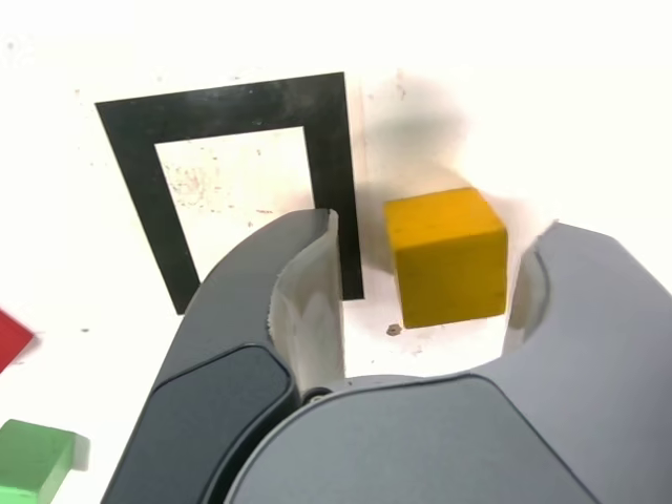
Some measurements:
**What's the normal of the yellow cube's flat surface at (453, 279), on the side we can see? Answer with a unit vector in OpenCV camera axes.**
x=0.00, y=0.48, z=-0.88

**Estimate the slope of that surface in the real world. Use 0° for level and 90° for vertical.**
2 deg

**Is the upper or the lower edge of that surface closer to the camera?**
the upper edge

